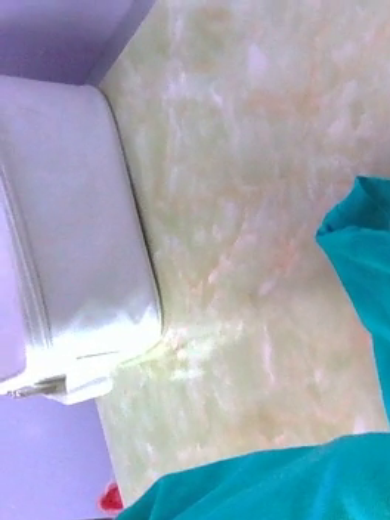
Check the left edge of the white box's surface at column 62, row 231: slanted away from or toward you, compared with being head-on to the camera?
toward me
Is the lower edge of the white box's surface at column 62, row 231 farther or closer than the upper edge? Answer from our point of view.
closer
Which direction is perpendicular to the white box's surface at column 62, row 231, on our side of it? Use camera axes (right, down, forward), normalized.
(0.33, -0.21, -0.92)
